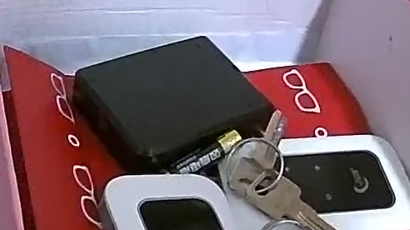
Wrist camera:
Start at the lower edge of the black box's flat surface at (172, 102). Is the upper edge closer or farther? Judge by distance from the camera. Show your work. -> Normal (right, down, forward): [0.24, -0.70, -0.67]
Result: farther
